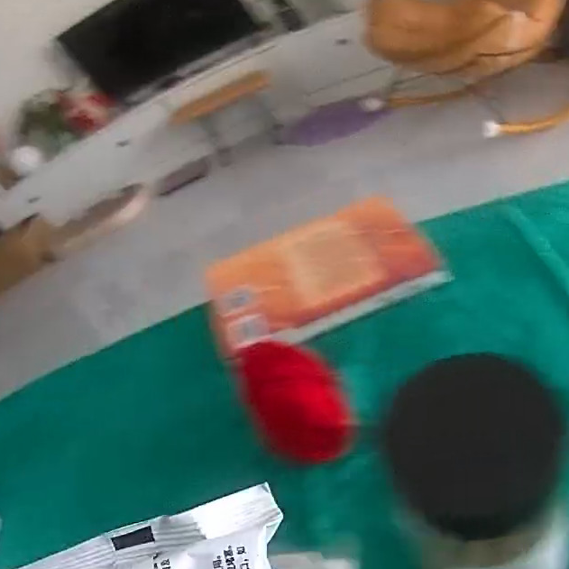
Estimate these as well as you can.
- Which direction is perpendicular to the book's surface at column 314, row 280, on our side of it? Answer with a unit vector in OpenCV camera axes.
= (-0.38, -0.73, -0.57)
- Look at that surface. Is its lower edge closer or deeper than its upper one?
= Closer.
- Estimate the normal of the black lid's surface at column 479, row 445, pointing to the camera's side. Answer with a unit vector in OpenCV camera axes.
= (-0.39, -0.76, -0.52)
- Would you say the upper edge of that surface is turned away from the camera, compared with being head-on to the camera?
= Yes.
